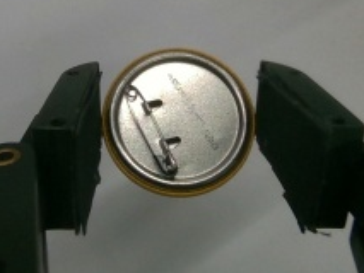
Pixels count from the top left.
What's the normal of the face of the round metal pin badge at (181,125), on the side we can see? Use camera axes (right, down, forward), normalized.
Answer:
[0.12, -0.19, -0.97]
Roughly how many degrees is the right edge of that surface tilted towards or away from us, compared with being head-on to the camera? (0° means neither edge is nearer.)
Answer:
7° away from us.
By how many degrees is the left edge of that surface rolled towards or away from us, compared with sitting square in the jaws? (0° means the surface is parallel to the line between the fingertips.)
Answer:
1° towards us.
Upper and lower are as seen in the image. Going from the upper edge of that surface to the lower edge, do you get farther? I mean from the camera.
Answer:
No.
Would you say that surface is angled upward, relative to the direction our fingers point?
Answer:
Yes.
